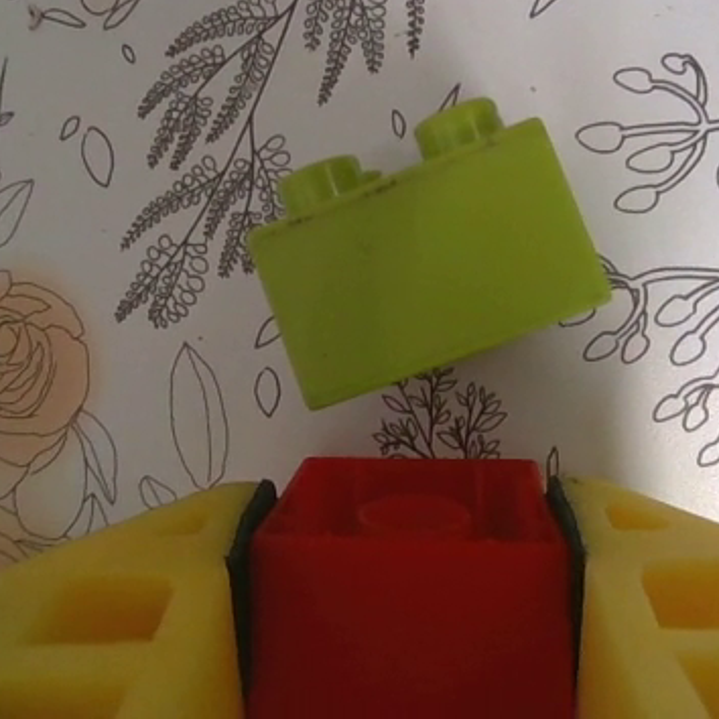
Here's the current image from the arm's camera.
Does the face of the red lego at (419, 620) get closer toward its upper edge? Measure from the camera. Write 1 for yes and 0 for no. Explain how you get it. Normal (right, down, forward): (-0.11, 0.11, -0.99)
Result: 1
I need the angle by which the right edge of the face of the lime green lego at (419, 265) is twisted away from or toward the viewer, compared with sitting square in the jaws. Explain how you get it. Normal (right, down, forward): (-0.18, 0.15, -0.97)
Line between the fingertips: (1.00, -0.01, -0.05)
Result: toward the viewer by 8°
